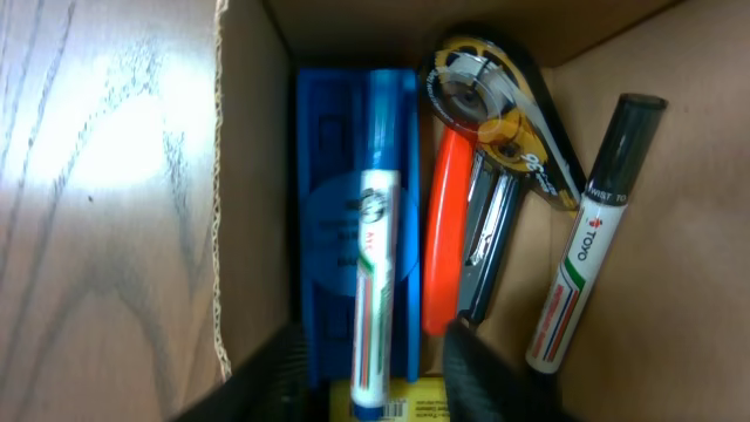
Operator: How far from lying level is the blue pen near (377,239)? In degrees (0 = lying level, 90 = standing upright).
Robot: 1°
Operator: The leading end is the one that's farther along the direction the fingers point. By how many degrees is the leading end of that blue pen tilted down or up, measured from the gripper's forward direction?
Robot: 68° up
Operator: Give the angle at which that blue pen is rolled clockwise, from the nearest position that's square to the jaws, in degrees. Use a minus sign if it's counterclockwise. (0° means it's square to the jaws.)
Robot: 3
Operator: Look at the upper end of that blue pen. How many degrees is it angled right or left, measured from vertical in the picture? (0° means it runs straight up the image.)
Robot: 3° right
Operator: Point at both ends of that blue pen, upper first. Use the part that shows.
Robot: (385,70) and (368,420)
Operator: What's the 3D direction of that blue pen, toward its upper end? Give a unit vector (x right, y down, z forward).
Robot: x=0.05, y=-1.00, z=-0.05
